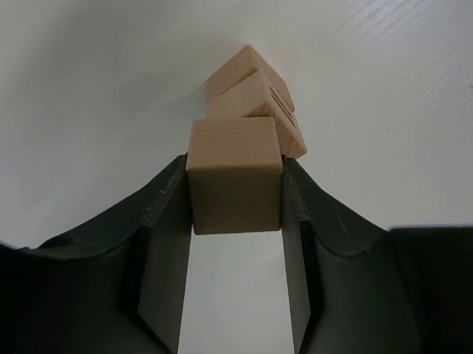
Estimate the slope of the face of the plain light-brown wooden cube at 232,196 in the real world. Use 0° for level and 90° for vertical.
4 degrees
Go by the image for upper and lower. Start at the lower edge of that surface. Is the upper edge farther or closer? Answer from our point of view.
Closer
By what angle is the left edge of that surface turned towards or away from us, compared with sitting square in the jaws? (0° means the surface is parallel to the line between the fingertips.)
2 degrees towards
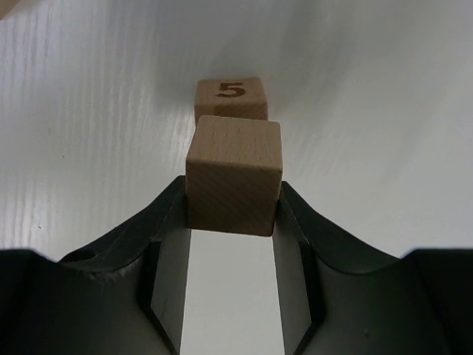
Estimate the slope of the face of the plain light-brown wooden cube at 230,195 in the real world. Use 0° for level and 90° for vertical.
8 degrees
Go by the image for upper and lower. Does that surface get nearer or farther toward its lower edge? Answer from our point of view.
Farther
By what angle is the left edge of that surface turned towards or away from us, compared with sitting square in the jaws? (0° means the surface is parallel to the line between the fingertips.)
6 degrees away
